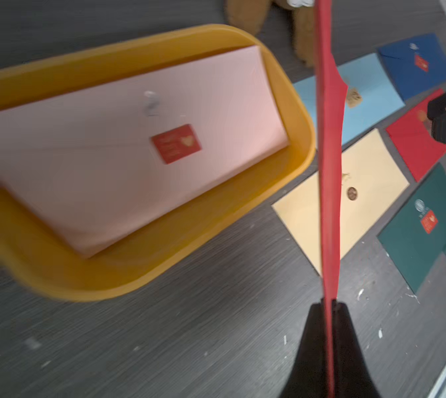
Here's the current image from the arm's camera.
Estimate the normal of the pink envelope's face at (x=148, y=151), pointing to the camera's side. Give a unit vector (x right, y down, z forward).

[0.30, 0.23, -0.93]

